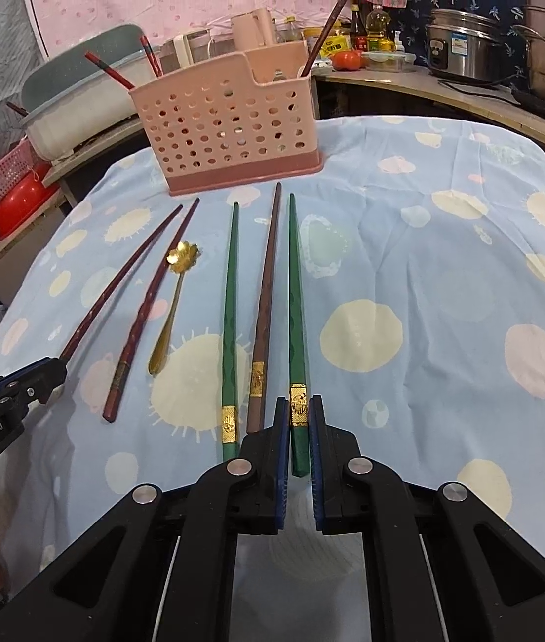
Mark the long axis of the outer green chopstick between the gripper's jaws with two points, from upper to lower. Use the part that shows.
(x=291, y=194) and (x=302, y=476)

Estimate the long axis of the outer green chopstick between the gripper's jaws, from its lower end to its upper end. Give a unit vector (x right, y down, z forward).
(0.03, -0.71, 0.70)

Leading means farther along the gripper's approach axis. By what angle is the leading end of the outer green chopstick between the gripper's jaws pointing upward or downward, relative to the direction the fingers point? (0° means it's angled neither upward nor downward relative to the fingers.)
Upward by 32 degrees

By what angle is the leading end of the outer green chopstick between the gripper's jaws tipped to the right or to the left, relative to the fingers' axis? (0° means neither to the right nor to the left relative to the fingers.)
To the left by 3 degrees

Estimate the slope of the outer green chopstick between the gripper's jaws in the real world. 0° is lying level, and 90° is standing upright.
7 degrees

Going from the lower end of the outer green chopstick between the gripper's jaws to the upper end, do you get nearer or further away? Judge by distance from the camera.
Further away

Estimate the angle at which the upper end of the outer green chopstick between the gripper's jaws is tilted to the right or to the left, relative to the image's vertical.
To the left by 2 degrees

